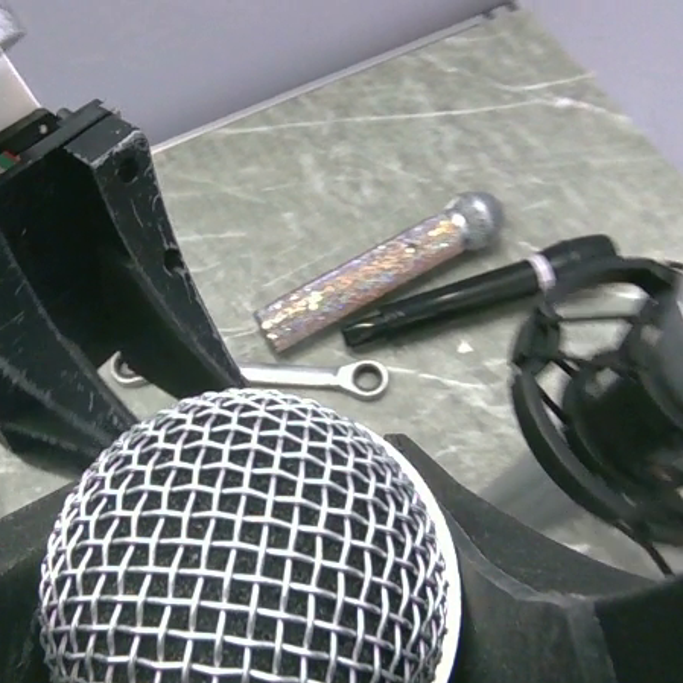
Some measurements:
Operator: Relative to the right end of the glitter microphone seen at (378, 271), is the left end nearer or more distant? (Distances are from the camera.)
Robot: Nearer.
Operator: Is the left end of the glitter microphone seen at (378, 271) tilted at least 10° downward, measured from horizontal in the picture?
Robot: Yes.
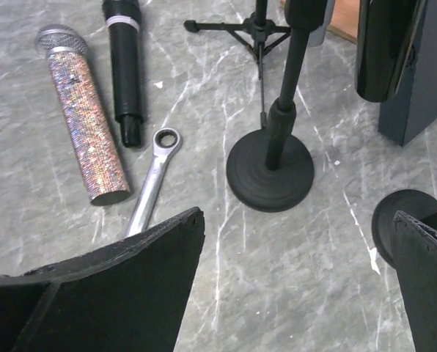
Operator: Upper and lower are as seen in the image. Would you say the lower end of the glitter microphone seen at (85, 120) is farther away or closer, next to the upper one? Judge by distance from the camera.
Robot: Closer.
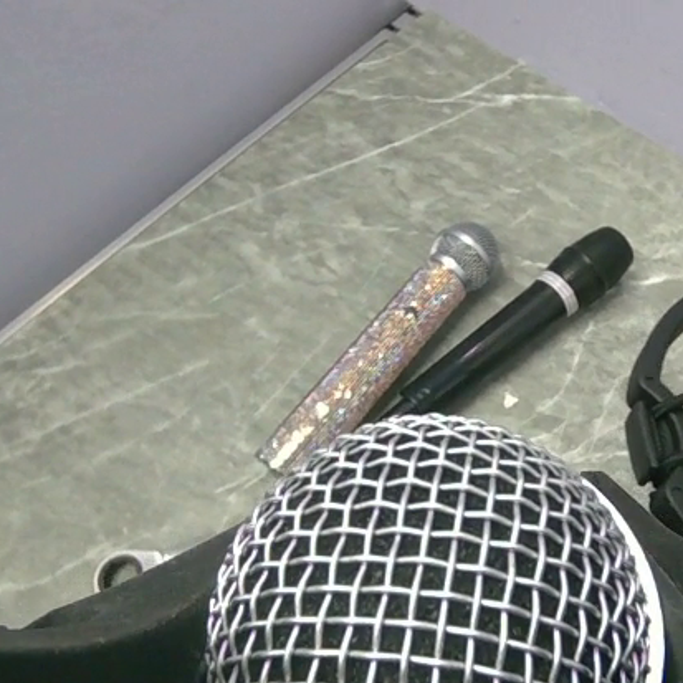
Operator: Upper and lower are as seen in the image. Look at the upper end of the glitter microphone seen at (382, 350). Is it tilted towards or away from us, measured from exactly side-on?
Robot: Away.
